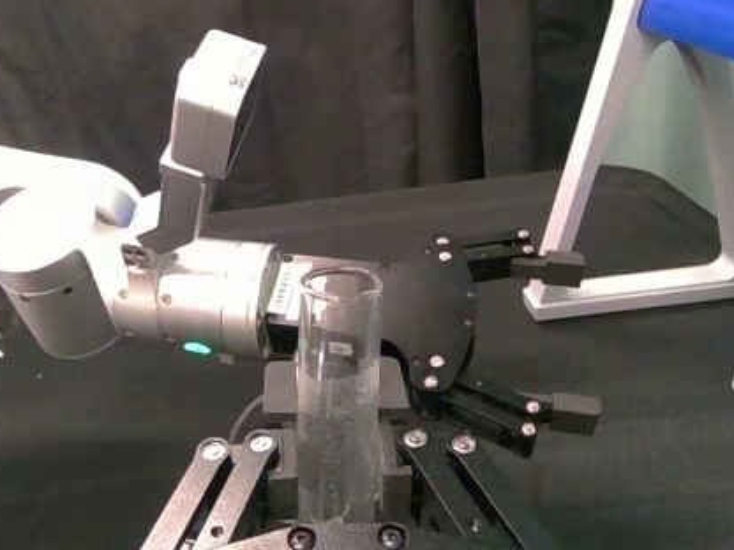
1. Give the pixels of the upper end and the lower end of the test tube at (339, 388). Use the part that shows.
(341, 266) and (336, 524)
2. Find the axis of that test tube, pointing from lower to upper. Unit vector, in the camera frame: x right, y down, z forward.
(0.03, -0.98, -0.20)
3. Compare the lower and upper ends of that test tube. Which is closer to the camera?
The upper end.
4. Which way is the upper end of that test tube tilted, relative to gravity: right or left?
Right.
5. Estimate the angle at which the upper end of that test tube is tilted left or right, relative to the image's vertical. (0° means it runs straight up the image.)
1 degree right.
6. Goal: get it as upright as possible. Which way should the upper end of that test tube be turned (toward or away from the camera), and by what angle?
Turn it 19 degrees toward the camera.
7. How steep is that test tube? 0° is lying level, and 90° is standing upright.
69 degrees.
